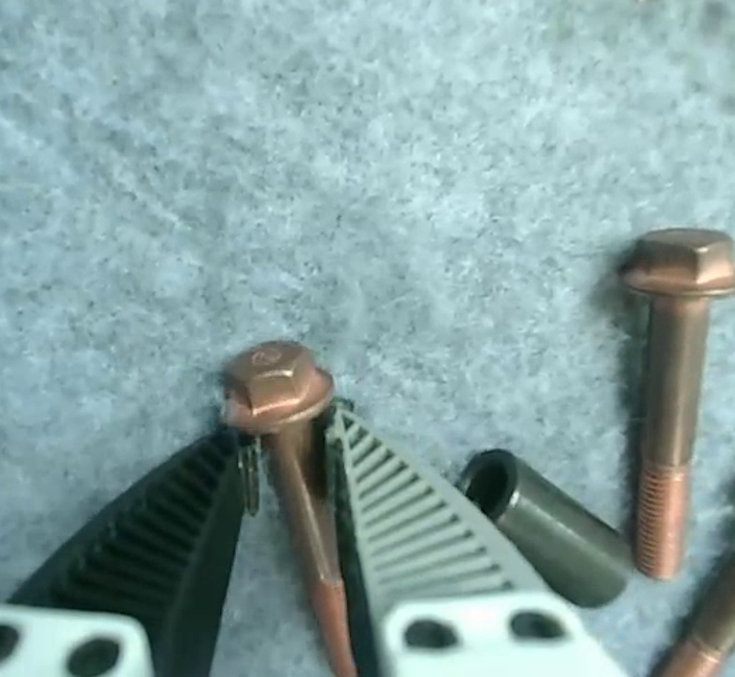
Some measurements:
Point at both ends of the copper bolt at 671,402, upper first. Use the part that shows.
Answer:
684,228 and 657,578
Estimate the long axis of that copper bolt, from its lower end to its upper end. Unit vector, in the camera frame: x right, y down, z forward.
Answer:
(-0.09, -0.93, -0.35)
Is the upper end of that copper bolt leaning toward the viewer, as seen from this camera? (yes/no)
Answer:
yes
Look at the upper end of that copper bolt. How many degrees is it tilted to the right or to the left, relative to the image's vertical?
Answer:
4° right
